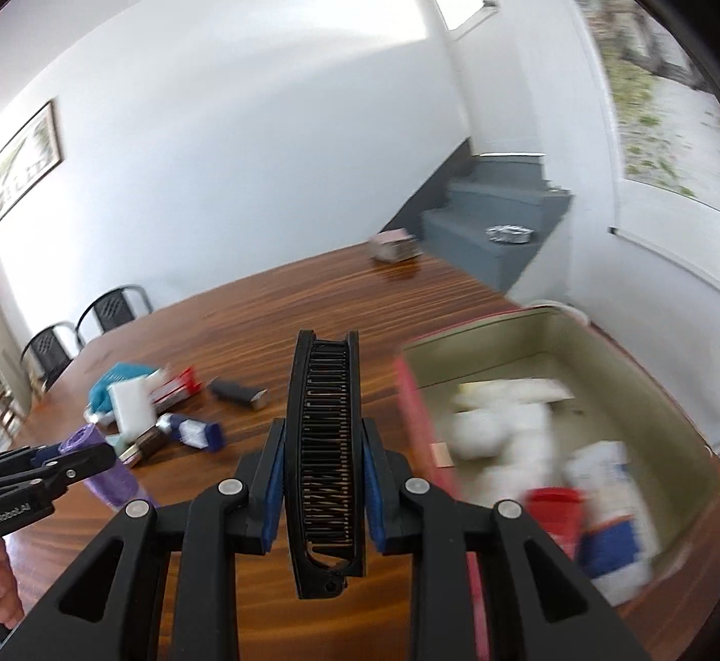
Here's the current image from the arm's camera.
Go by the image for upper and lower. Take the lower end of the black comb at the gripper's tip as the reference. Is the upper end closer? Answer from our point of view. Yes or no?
No.
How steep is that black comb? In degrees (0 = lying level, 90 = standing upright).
28°.
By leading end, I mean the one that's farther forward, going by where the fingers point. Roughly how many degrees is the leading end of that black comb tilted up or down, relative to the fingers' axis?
Up by 46°.
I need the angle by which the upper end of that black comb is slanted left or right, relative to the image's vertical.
Left by 1°.
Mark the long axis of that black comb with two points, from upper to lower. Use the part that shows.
(322,330) and (328,599)
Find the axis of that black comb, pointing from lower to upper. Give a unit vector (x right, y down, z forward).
[-0.08, -0.84, 0.54]
